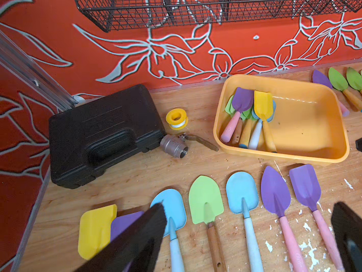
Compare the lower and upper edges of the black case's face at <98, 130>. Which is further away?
Upper

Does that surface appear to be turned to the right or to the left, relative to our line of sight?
Left

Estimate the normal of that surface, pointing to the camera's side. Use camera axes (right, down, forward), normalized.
(-0.24, -0.48, -0.84)

